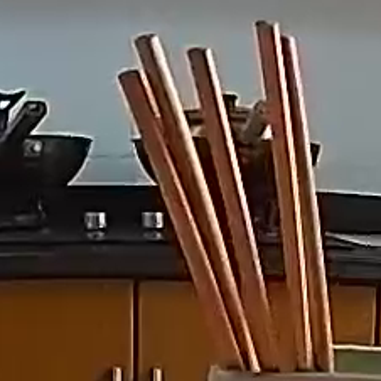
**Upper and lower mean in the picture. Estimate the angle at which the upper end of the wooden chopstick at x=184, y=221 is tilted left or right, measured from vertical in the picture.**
20° left

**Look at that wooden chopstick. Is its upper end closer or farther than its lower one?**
Closer

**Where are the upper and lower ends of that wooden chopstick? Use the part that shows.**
x=127, y=69 and x=236, y=375

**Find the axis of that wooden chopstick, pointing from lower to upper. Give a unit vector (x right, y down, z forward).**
(-0.29, -0.87, -0.39)

